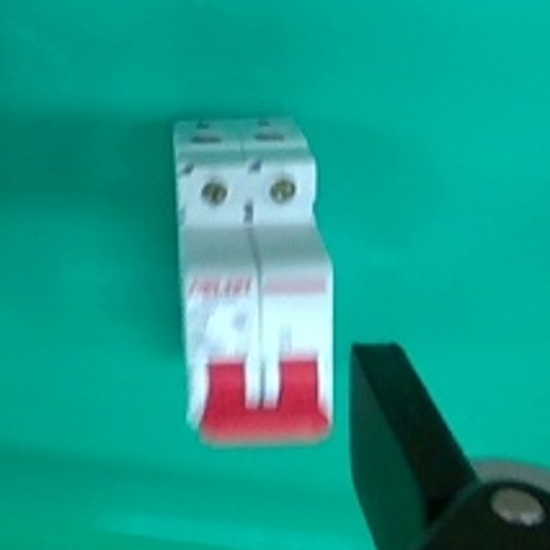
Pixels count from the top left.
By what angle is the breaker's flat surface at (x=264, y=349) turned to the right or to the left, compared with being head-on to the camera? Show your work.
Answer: Normal (right, down, forward): x=0.11, y=0.38, z=-0.92
Result: right by 6°
